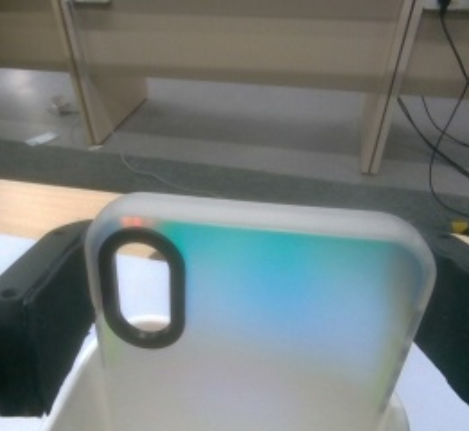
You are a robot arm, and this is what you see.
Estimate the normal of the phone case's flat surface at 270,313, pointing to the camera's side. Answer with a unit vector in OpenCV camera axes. x=-0.02, y=0.41, z=-0.91
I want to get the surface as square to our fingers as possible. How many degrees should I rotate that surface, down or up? Turn it 7 deg up
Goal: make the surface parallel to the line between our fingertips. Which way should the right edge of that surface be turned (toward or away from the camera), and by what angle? Turn it 5 deg away from the camera
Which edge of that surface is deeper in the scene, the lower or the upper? Lower
